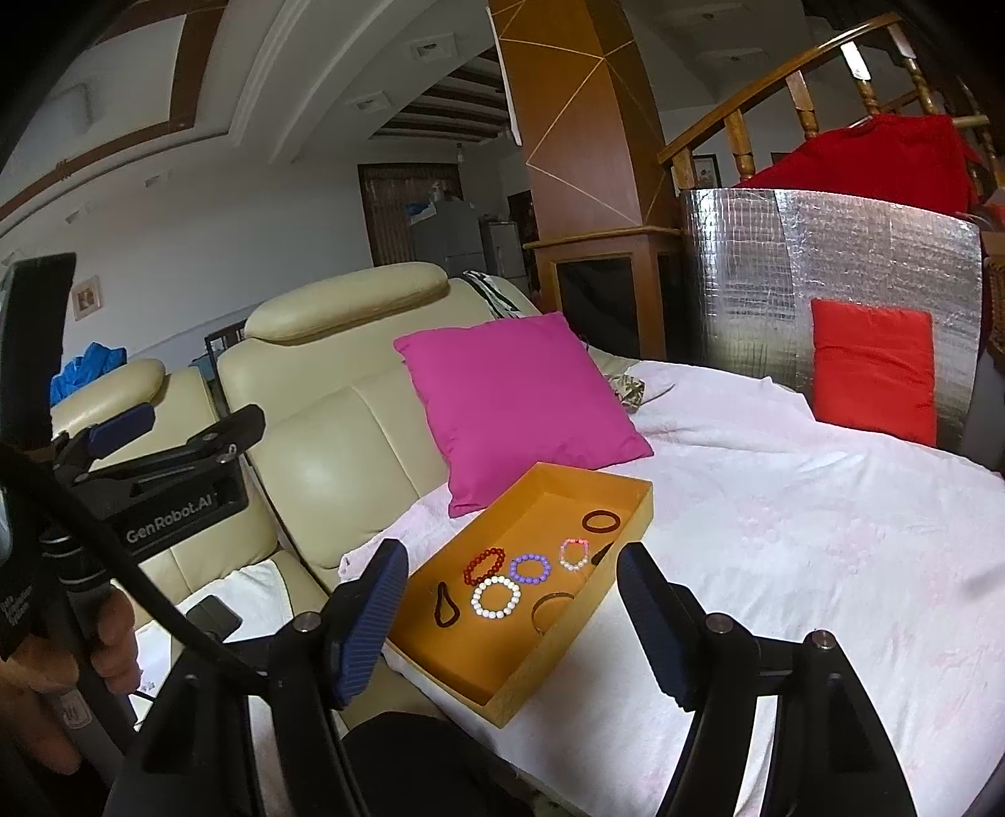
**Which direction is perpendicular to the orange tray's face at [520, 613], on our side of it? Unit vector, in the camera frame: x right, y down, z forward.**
(-0.22, -0.91, -0.36)

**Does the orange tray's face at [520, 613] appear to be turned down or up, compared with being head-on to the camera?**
Up

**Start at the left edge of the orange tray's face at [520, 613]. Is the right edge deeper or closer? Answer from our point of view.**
Closer

